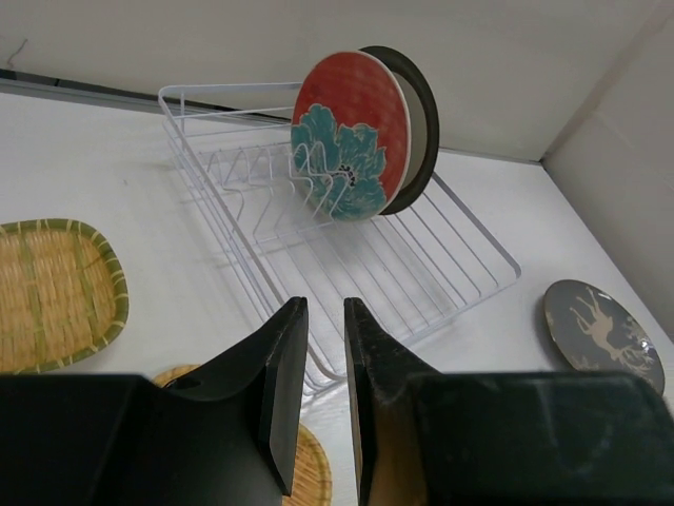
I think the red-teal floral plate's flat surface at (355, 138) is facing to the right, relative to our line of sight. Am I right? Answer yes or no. No
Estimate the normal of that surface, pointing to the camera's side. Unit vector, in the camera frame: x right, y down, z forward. x=-0.73, y=0.19, z=-0.65
